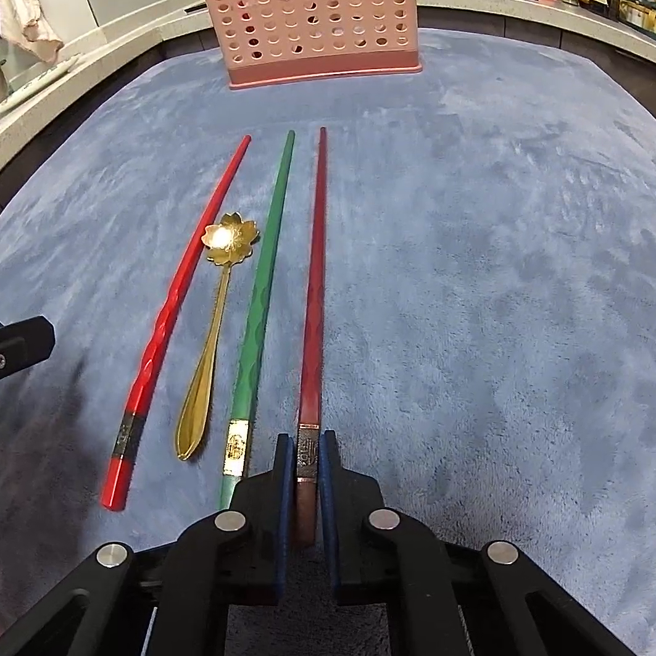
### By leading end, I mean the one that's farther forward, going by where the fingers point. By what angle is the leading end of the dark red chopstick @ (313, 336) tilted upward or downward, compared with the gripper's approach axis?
45 degrees upward

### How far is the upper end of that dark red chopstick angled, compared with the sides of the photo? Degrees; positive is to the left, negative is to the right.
-3

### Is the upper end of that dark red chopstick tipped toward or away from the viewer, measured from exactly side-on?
away from the viewer

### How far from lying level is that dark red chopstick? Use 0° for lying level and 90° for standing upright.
1 degree

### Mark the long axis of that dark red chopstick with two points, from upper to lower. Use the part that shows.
(323, 127) and (302, 545)

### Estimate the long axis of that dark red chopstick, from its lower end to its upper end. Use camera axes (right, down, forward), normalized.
[0.02, -0.83, 0.56]

